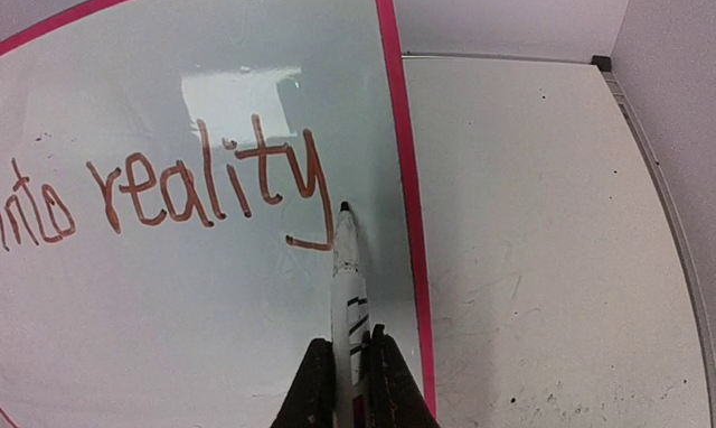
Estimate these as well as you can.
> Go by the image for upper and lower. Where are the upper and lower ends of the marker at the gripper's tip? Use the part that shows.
(x=346, y=202) and (x=353, y=427)
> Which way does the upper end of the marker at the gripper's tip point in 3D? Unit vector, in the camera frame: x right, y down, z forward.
[-0.04, -0.57, 0.82]
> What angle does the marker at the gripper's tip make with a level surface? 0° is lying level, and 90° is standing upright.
22°
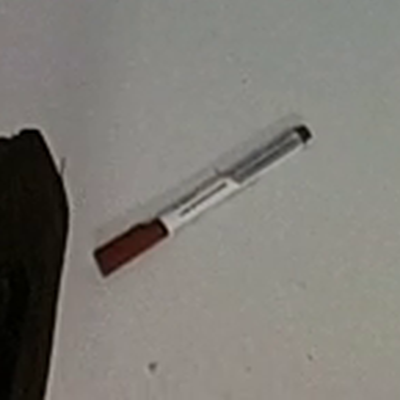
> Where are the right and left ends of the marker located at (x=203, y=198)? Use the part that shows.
(x=307, y=128) and (x=97, y=265)
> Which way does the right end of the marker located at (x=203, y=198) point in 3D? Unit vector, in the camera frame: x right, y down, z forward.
[0.78, -0.53, 0.34]
